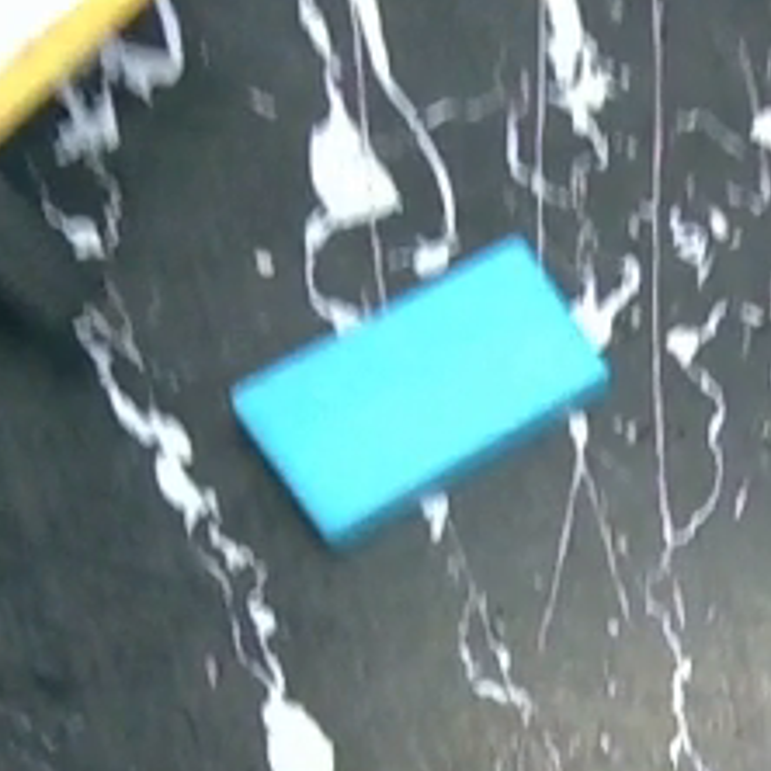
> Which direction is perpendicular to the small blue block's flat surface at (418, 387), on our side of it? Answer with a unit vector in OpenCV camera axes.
[-0.06, -0.31, -0.95]
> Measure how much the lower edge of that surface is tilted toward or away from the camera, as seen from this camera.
18 deg toward.
